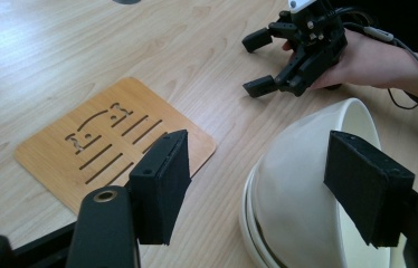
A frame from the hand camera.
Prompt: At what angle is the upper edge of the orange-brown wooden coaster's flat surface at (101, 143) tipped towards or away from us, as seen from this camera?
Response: 28 deg away from us

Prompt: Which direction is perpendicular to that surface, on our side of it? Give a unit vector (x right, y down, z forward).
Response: (0.13, -0.49, -0.86)

